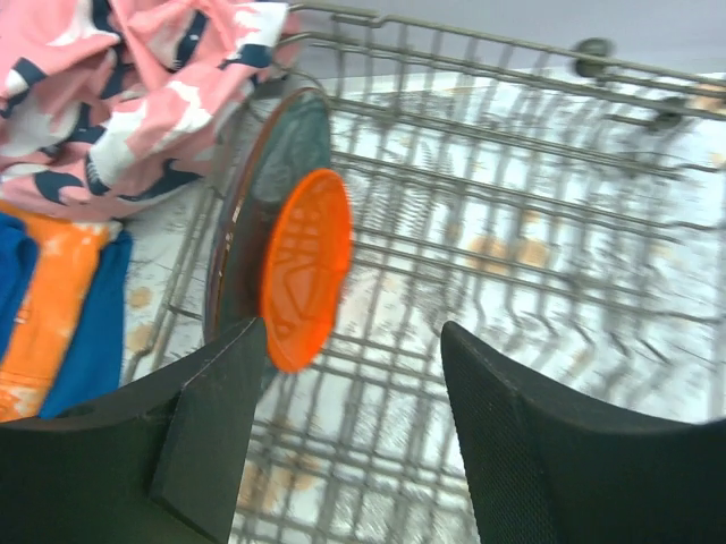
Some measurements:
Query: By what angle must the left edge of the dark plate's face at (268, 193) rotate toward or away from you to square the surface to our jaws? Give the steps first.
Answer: Normal (right, down, forward): (0.96, 0.28, -0.07)
Line between the fingertips: (1.00, 0.00, 0.02)
Result: turn it 73 degrees away from me
